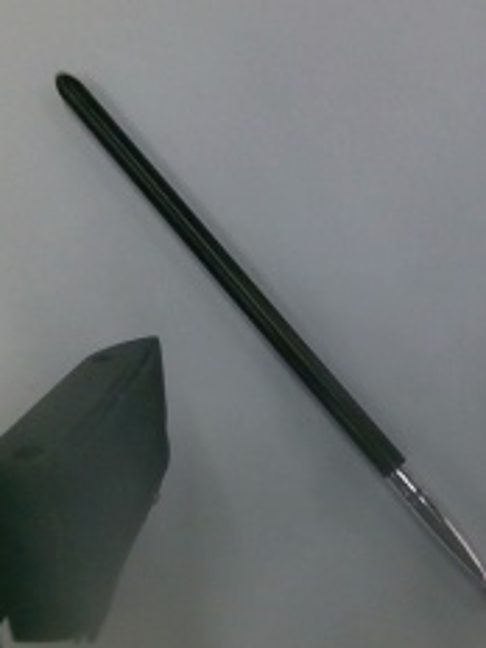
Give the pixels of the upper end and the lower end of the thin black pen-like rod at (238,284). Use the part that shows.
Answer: (58,75) and (396,469)
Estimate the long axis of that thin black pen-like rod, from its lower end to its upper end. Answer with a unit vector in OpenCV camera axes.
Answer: [-0.64, -0.75, 0.18]
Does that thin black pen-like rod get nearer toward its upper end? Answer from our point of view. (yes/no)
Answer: No.
